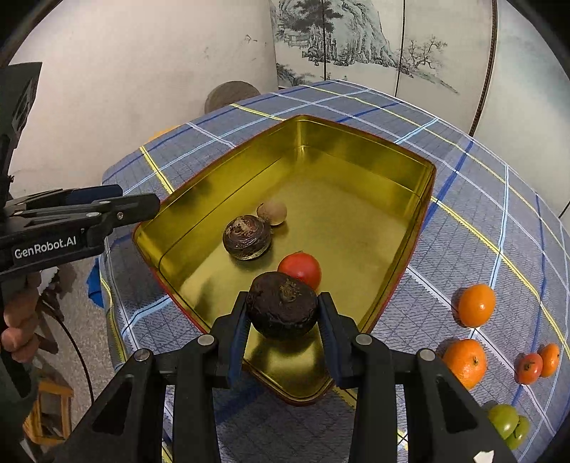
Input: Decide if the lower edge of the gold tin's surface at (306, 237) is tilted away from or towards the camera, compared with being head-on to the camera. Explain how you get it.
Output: Normal (right, down, forward): (-0.06, -0.60, -0.80)
Result: towards
